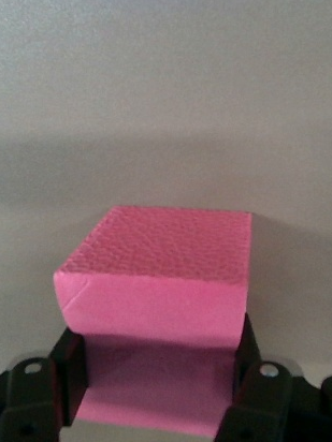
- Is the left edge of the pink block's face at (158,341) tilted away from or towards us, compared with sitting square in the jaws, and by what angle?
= away from us by 6 degrees
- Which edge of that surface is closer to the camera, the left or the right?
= the right edge
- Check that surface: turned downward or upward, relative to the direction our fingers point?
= downward
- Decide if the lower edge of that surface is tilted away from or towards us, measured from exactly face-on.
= away from us
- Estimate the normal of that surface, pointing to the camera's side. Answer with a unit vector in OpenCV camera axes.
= [-0.16, 0.39, -0.91]
